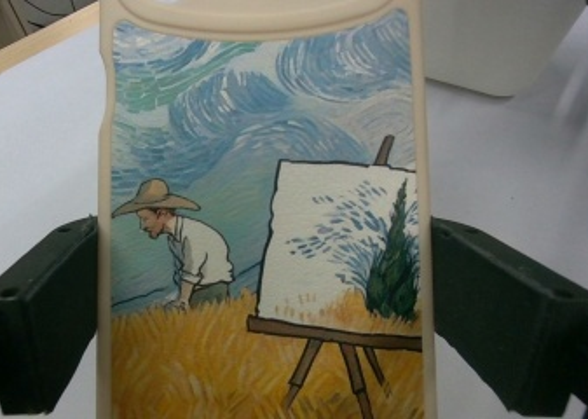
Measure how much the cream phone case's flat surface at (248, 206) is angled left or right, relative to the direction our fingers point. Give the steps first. Normal (right, down, forward): x=0.14, y=-0.09, z=-0.99
Fingers: x=-0.16, y=-0.30, z=0.94
Result: 1 degree left
